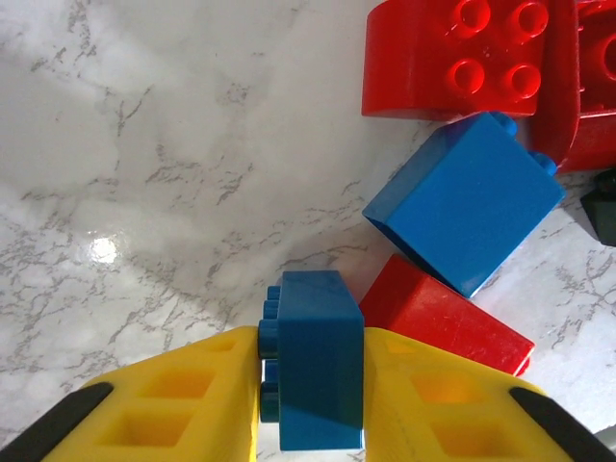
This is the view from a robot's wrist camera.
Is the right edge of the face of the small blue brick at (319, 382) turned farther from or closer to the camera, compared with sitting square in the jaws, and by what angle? 0°
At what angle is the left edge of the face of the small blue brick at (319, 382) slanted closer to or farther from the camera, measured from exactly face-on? 0°
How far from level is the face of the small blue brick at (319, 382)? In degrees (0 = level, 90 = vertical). 4°
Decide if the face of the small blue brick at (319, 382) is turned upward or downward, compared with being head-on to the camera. Downward
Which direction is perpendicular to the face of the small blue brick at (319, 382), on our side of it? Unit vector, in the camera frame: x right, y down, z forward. (-0.02, 0.11, -0.99)
